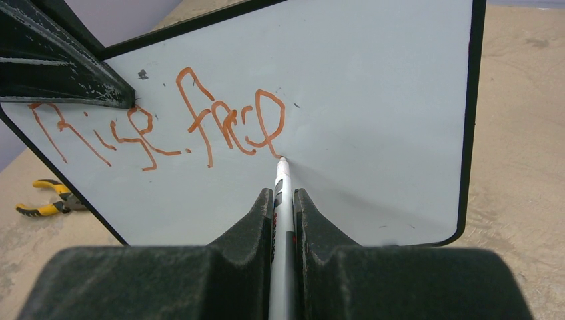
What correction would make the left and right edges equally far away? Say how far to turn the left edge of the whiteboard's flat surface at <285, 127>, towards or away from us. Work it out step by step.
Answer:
Normal (right, down, forward): x=-0.11, y=0.57, z=-0.81
Result: turn it towards us by 6 degrees
